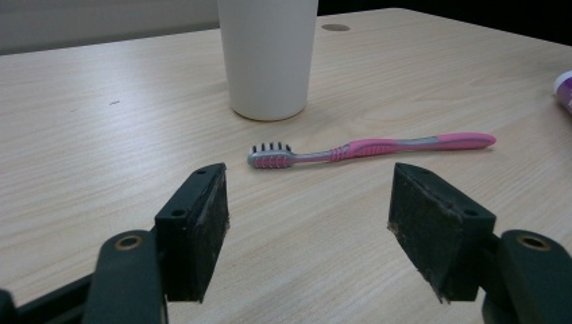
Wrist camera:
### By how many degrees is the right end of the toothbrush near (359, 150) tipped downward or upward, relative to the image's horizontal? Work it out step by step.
Ends: right (495, 136); left (247, 162)
Result: 6° upward.

